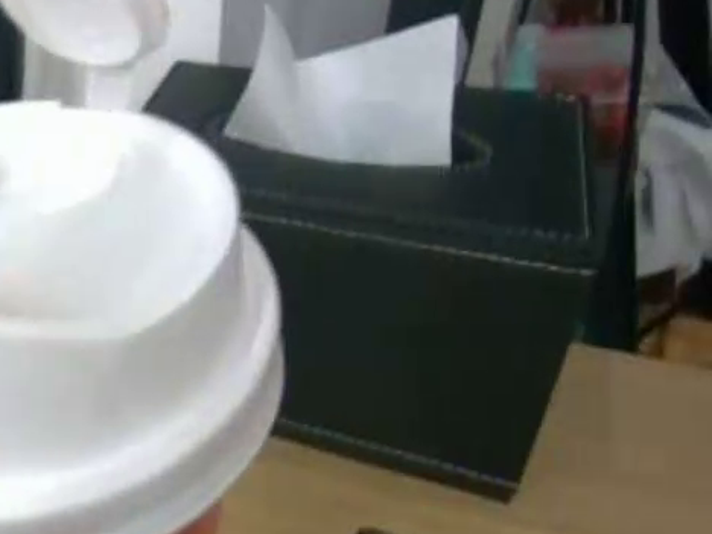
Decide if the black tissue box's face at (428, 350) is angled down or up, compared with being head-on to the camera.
Down.
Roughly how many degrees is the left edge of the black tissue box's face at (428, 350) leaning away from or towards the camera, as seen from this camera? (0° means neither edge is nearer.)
Away from the camera by 5°.
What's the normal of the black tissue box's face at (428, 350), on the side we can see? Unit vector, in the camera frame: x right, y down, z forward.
[-0.12, 0.45, -0.89]
